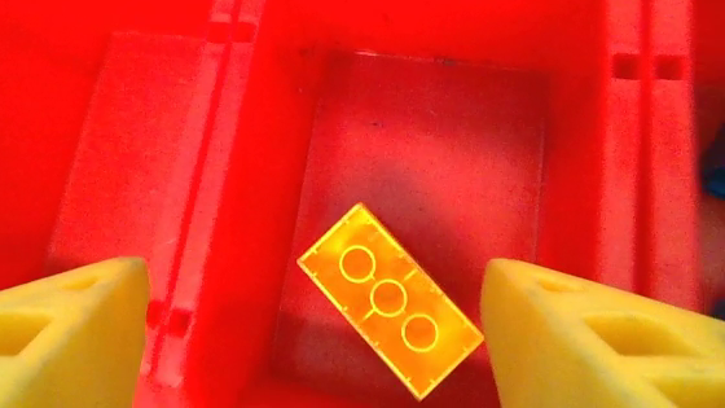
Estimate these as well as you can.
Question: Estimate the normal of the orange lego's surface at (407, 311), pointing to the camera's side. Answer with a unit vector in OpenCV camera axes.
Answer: (-0.06, 0.00, -1.00)

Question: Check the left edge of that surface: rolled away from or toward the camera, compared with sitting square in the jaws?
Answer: away

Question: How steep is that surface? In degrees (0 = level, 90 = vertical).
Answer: 7°

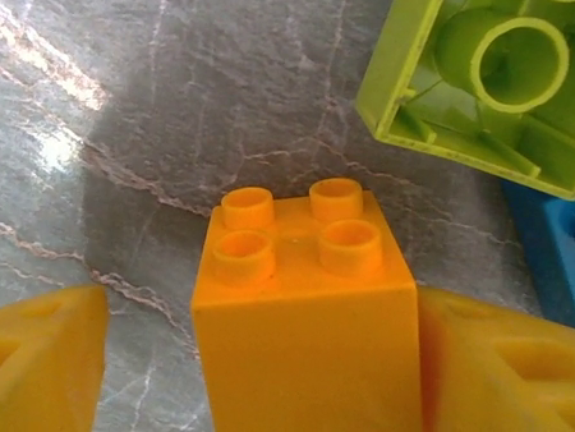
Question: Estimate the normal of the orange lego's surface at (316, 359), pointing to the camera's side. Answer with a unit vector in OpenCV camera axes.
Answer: (0.05, 0.45, -0.89)

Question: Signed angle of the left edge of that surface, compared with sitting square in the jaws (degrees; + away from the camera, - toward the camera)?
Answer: 1

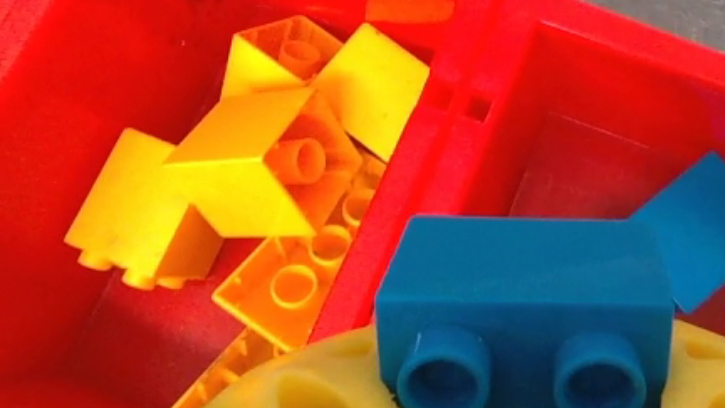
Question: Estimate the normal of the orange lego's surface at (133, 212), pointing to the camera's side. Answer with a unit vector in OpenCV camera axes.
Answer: (-0.29, -0.10, -0.95)

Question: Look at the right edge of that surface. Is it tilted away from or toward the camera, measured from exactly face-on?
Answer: toward

